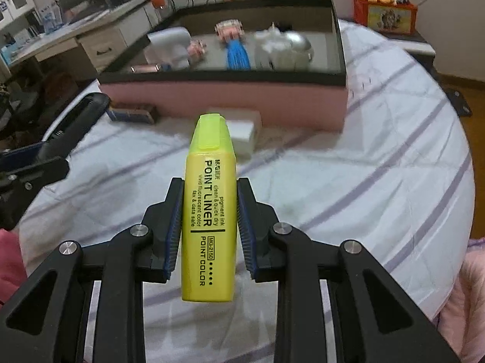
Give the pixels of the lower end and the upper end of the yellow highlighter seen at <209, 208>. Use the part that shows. <206, 301> and <213, 113>
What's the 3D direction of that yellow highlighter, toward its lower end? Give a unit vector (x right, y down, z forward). [0.04, 0.92, -0.40]
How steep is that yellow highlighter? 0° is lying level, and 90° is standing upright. 11°
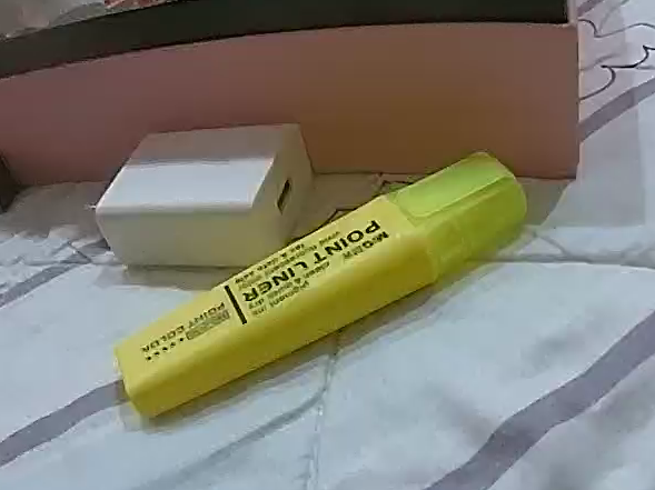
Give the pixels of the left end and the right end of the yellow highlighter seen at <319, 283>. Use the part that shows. <125, 394> and <514, 175>
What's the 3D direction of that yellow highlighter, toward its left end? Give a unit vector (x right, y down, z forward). [-0.87, 0.48, -0.13]
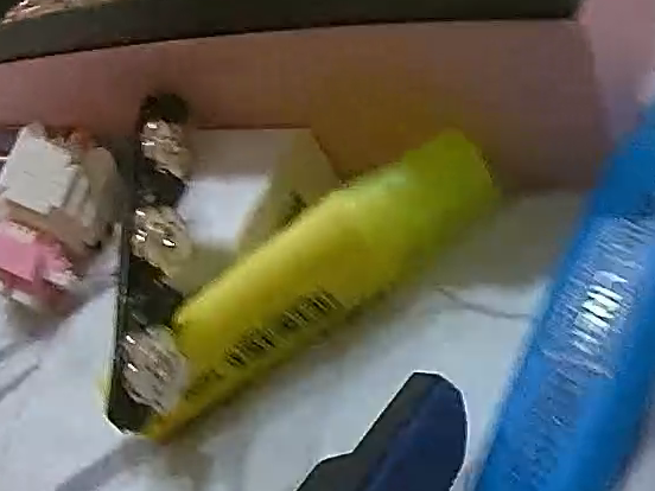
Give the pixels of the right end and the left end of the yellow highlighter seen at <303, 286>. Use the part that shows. <478, 152> and <139, 426>
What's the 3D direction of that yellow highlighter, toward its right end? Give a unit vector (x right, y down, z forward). [0.80, -0.59, -0.13]
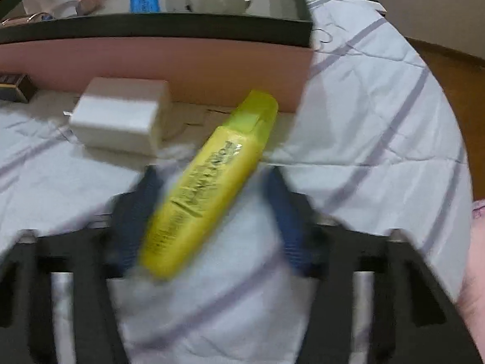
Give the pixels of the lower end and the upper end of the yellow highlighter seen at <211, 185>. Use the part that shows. <148, 271> and <269, 95>
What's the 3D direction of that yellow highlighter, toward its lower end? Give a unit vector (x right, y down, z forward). [-0.49, 0.81, -0.31]
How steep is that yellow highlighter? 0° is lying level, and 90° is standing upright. 5°
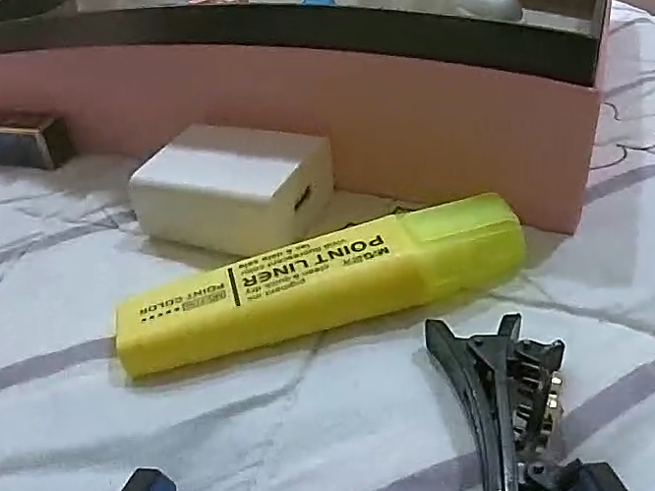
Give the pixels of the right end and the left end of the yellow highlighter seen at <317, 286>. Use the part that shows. <521, 227> and <114, 349>
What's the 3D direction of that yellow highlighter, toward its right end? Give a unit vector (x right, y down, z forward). [0.95, -0.28, 0.11]
